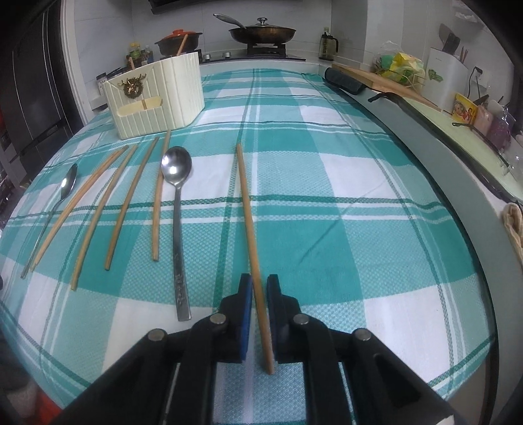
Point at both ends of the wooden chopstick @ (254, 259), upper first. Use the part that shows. (238, 143) and (271, 374)
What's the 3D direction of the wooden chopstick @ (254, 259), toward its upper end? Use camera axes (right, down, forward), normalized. (-0.14, -0.73, 0.67)
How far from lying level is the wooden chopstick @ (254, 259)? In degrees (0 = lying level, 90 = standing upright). 1°
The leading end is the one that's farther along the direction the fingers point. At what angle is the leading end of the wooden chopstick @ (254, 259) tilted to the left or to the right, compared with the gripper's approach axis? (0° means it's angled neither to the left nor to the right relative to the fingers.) To the left by 9°
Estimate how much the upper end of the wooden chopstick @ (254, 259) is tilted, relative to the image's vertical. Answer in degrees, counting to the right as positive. -8
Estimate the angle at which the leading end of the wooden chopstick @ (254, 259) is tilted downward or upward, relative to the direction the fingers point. Upward by 36°
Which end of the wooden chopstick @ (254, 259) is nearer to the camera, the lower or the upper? The lower end
